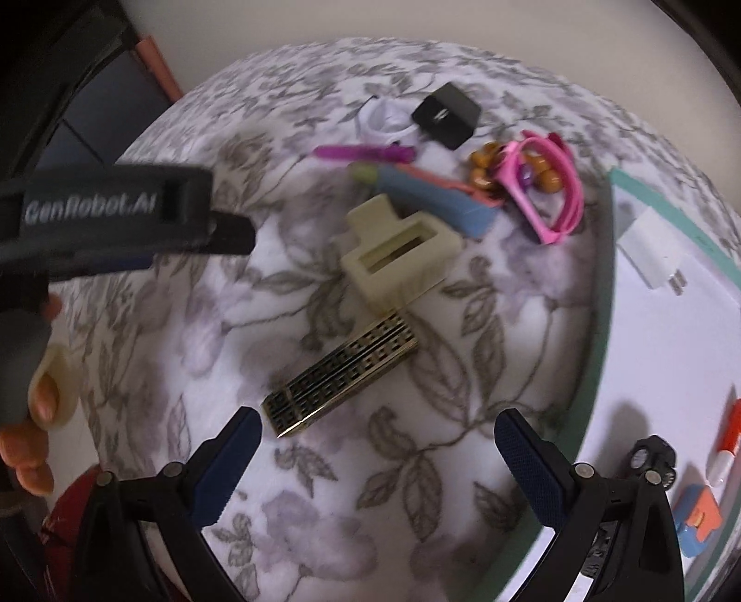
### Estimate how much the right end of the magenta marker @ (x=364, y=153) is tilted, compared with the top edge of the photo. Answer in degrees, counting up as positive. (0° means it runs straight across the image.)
-3

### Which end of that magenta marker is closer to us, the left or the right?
the right end

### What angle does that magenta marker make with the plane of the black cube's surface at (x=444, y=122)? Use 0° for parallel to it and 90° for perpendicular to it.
6 deg

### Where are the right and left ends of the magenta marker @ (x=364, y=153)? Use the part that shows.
(x=416, y=157) and (x=313, y=152)

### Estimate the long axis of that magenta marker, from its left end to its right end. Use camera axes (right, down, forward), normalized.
(0.82, 0.32, -0.48)

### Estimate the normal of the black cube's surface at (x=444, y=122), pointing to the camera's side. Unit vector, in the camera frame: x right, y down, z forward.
(-0.43, 0.79, -0.43)

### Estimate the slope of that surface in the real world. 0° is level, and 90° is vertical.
81 deg

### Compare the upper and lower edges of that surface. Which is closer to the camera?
the upper edge

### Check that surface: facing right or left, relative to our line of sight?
left

